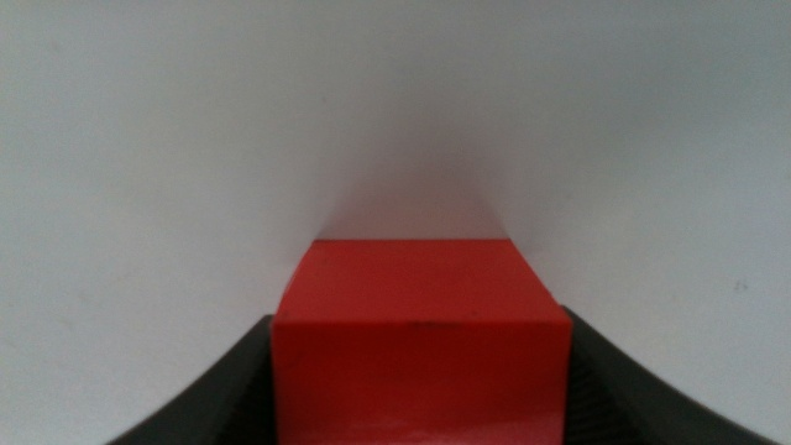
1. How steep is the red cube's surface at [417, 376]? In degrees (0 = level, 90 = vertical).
4 deg
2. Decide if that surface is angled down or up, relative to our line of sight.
down
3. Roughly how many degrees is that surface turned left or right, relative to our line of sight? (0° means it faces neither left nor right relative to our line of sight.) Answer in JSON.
{"direction": "right", "degrees": 8}
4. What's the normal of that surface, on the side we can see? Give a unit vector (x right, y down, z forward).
x=0.10, y=0.16, z=-0.98
